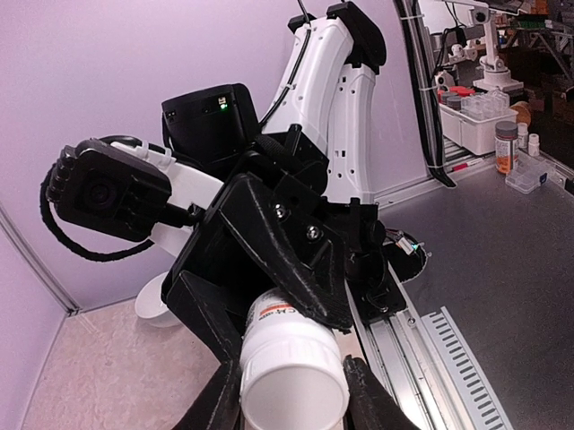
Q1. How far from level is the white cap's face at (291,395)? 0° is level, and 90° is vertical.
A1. 60°

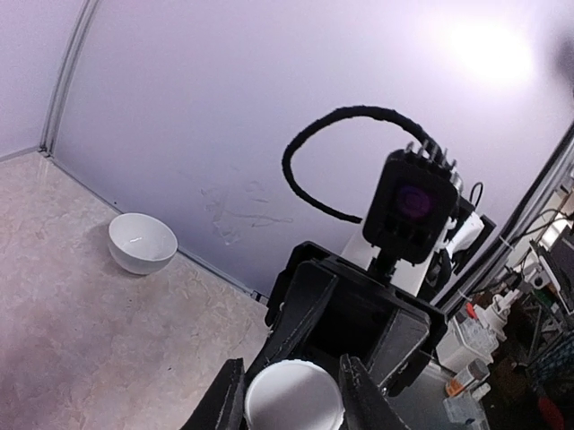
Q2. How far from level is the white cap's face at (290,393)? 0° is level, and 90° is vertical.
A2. 38°

